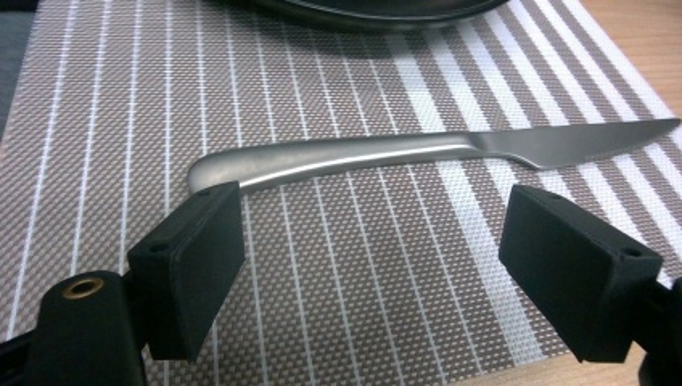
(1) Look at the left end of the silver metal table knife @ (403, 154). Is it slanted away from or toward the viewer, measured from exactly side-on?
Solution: Toward.
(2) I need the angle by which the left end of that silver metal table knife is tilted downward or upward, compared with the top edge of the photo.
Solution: Down by 4 degrees.
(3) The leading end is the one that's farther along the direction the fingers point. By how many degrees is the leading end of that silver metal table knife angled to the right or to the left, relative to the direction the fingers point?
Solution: Right by 75 degrees.
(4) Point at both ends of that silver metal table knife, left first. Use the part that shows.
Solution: (186, 168) and (680, 135)
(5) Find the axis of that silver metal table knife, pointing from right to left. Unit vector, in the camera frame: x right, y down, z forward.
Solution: x=-0.97, y=0.09, z=-0.24
